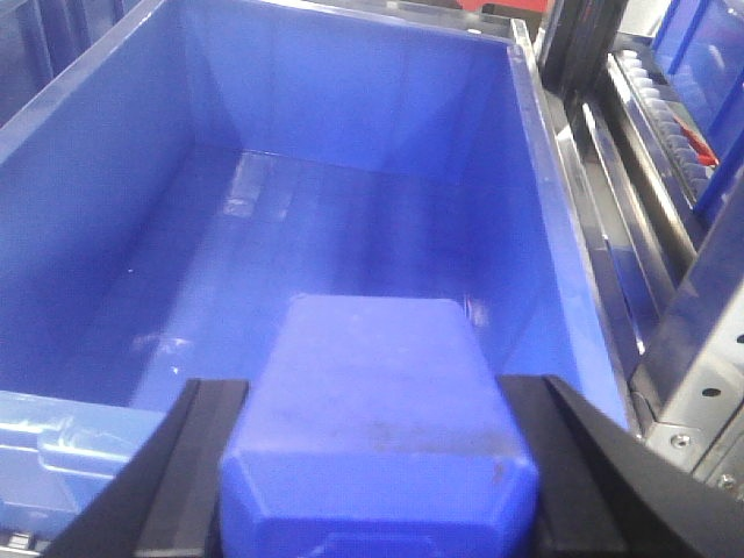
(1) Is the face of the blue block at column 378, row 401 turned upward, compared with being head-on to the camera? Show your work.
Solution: Normal (right, down, forward): [0.05, -0.91, -0.41]
Result: yes
